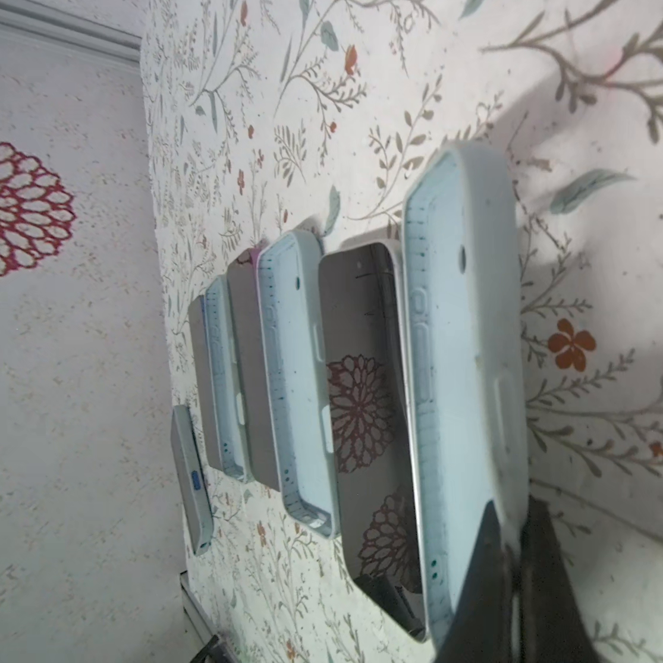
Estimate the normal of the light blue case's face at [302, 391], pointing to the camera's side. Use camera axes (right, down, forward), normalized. x=-0.91, y=0.13, z=-0.40
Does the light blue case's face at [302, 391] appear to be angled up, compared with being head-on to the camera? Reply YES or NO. NO
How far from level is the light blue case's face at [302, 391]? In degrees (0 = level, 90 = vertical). 2 degrees.
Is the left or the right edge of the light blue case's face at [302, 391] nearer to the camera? Right.
